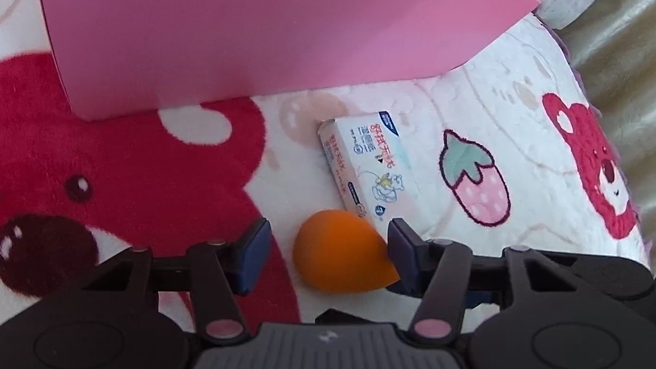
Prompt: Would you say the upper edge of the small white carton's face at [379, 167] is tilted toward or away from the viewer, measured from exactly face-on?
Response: away from the viewer

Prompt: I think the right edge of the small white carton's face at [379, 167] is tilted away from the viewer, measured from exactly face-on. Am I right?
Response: yep

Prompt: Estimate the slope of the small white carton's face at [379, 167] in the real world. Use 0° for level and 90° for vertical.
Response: 4 degrees

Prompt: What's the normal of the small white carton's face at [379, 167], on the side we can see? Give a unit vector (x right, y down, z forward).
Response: x=0.42, y=-0.30, z=-0.86

